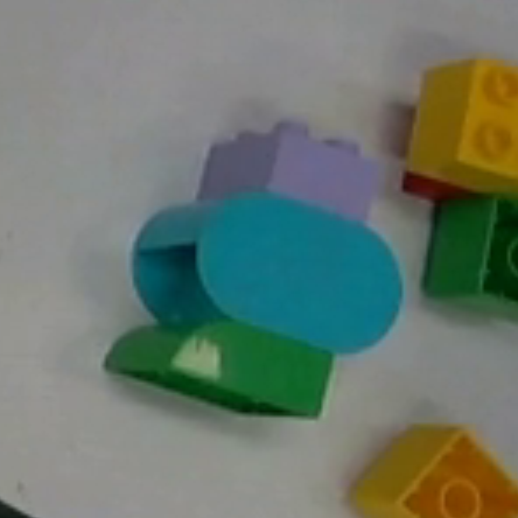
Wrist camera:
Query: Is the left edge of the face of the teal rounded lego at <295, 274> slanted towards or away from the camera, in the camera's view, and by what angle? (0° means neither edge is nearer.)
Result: towards by 38°
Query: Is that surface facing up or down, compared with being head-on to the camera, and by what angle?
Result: up by 5°
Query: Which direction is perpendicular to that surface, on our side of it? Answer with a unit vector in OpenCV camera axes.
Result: x=0.60, y=-0.07, z=-0.79
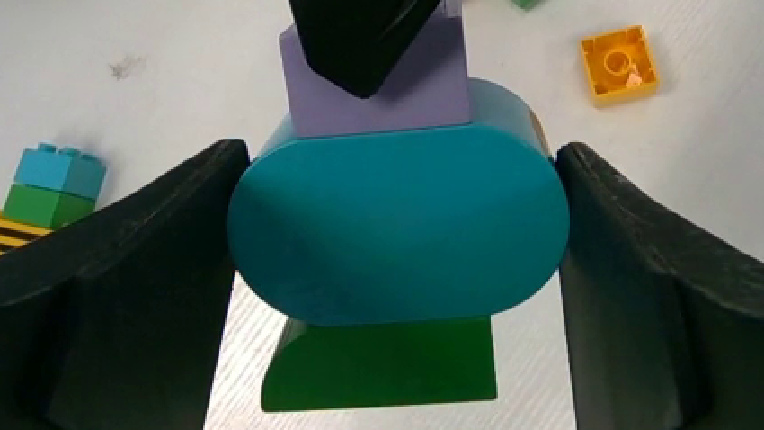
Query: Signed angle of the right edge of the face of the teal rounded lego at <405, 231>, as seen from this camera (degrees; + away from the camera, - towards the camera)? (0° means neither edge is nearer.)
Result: -3
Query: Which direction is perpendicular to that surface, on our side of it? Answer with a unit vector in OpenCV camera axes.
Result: x=-0.08, y=0.42, z=-0.90
